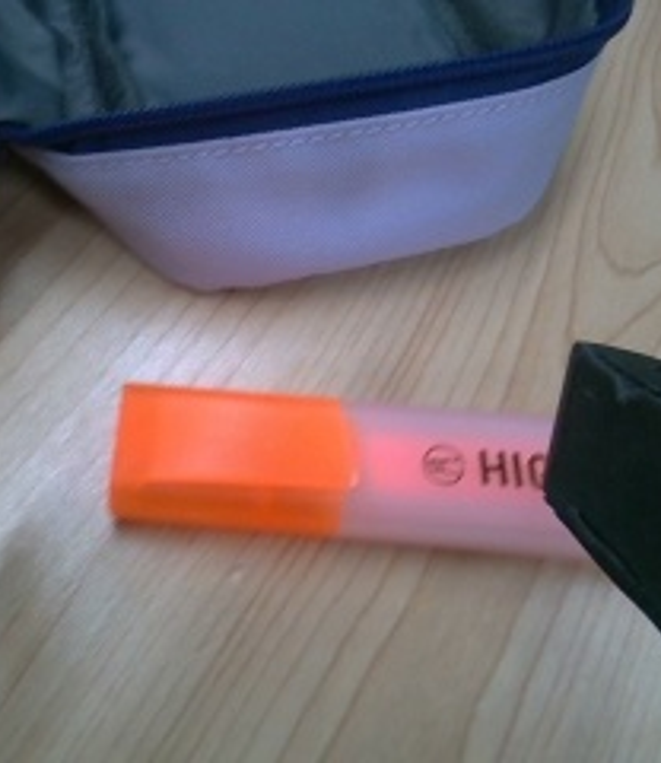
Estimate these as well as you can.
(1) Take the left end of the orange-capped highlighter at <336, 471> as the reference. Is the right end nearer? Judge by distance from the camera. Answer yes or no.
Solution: no
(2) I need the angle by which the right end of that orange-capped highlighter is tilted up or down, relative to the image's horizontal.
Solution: 6° down
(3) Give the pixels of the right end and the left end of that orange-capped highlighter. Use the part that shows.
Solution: <586, 496> and <115, 449>
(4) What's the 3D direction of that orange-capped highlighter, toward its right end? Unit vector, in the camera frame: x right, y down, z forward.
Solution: (0.97, 0.10, 0.22)
